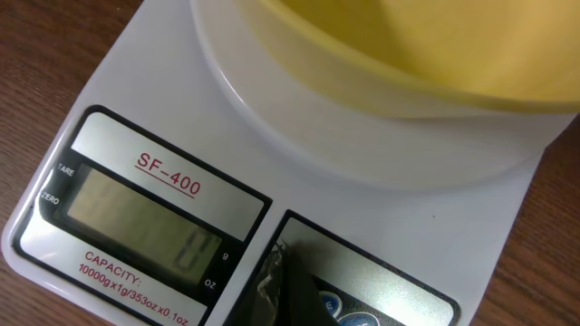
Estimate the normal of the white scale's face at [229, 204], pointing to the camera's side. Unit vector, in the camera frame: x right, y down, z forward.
x=0.03, y=-0.02, z=-1.00
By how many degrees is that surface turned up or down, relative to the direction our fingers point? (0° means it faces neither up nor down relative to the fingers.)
27 degrees up
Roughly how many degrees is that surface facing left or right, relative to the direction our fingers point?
2 degrees right
